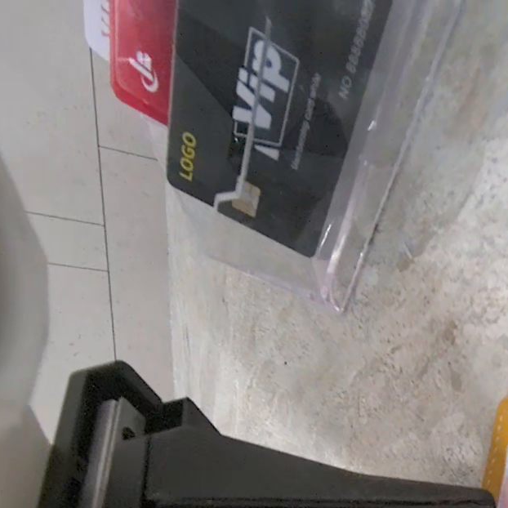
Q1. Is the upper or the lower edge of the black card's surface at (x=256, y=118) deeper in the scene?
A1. lower

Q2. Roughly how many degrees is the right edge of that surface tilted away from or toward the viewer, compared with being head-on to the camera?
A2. 20° toward

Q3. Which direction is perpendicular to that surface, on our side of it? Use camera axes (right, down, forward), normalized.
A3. x=-0.31, y=0.53, z=-0.79

